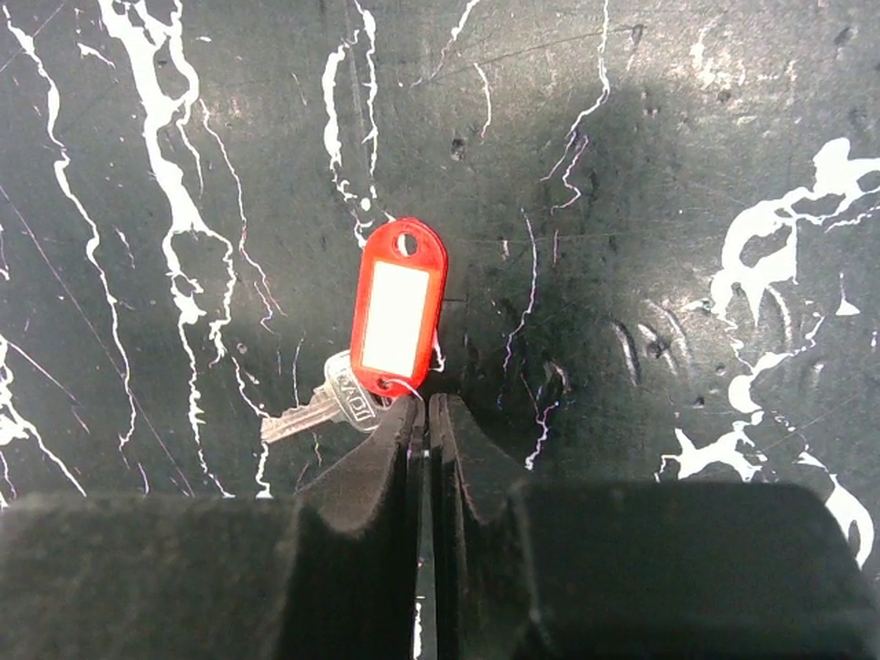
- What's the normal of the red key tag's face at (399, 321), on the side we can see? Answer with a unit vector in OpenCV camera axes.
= (-0.29, 0.26, -0.92)
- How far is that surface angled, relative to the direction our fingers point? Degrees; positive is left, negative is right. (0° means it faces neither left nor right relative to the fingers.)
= 22
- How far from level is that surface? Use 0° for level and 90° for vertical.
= 4°
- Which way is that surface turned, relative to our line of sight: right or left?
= left
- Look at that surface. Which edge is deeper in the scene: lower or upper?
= lower
